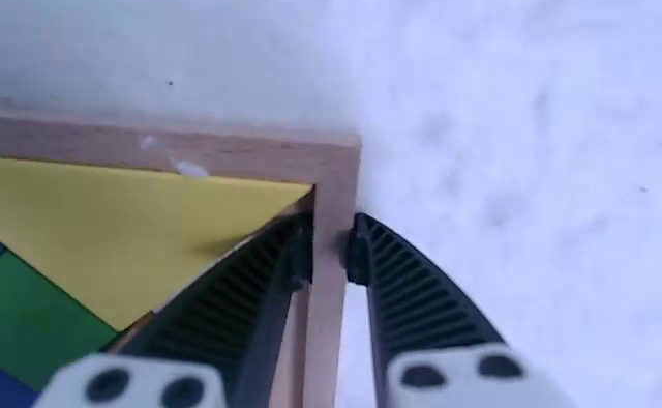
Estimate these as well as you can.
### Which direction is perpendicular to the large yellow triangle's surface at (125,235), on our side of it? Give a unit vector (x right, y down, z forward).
(0.02, 0.57, -0.82)

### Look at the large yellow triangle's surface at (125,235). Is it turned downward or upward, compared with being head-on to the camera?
Down

